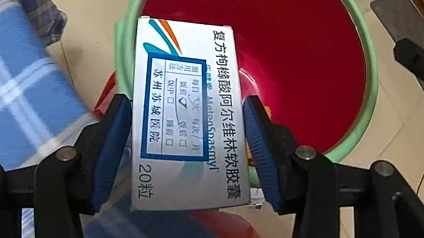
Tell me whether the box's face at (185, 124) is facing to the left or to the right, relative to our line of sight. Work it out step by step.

Normal (right, down, forward): [0.31, -0.28, -0.91]
Result: to the right

